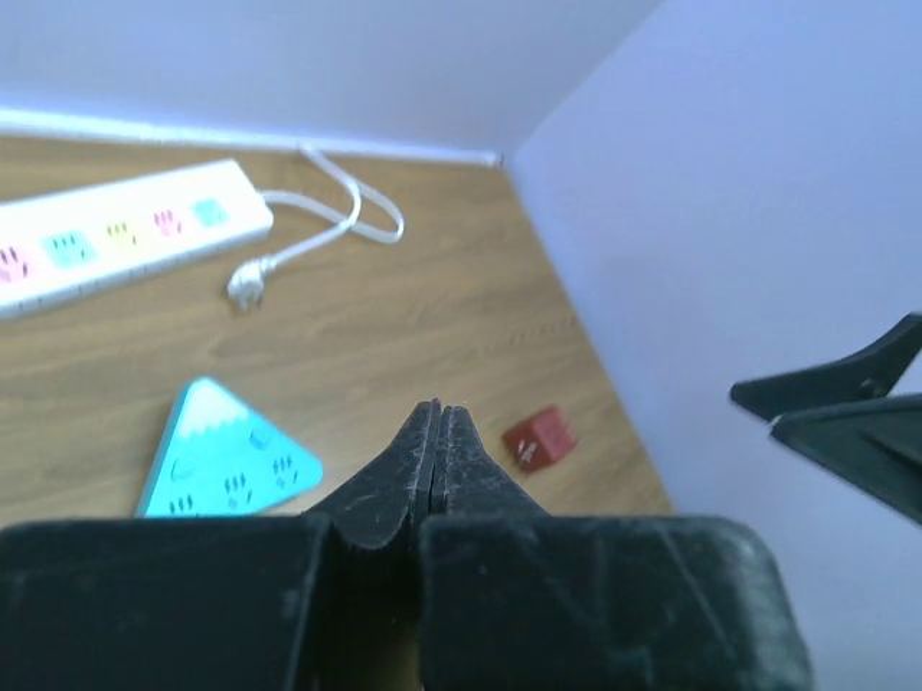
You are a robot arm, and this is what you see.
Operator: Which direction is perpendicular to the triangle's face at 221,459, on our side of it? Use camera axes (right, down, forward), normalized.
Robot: (0.66, -0.25, -0.71)
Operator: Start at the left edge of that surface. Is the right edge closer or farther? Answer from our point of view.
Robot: Farther
